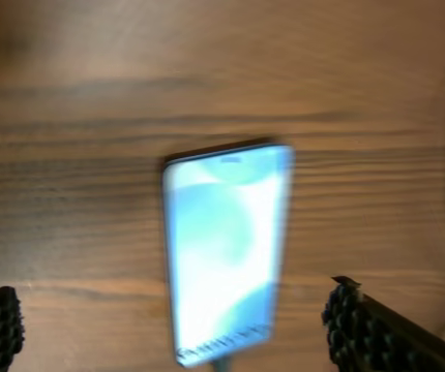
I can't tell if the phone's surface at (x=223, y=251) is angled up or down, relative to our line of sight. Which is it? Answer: down
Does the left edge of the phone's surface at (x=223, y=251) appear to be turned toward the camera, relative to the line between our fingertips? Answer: yes
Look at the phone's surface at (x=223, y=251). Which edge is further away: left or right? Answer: right
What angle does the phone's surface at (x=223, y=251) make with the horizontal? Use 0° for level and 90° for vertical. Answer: 2°
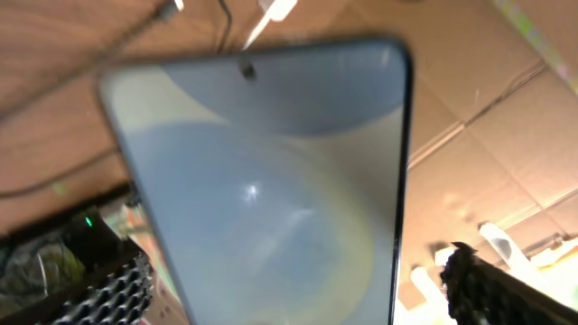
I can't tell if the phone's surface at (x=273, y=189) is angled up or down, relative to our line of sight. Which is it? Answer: down
